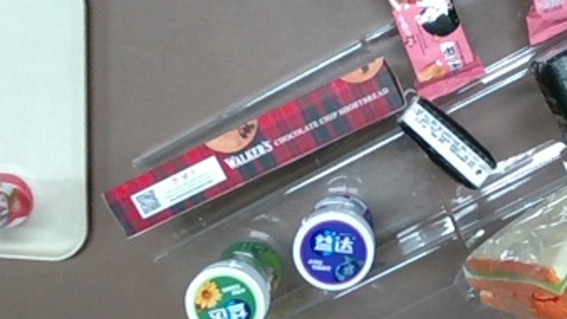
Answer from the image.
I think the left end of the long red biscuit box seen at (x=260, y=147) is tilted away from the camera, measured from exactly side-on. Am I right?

yes

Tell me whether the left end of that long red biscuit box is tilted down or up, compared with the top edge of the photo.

down

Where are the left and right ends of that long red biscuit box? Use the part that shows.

(x=116, y=218) and (x=396, y=81)

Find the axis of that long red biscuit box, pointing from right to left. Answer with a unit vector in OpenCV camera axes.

[-0.88, 0.43, 0.20]

